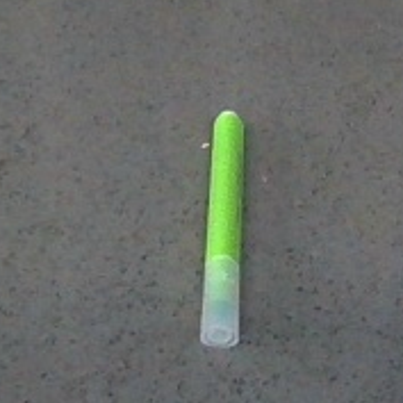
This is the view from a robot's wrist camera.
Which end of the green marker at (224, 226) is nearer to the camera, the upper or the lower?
Lower.
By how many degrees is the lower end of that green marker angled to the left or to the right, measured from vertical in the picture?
Left by 2 degrees.
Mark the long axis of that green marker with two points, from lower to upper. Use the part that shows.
(219, 346) and (229, 112)
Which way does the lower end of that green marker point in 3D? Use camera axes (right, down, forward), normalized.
[-0.05, 0.73, -0.68]
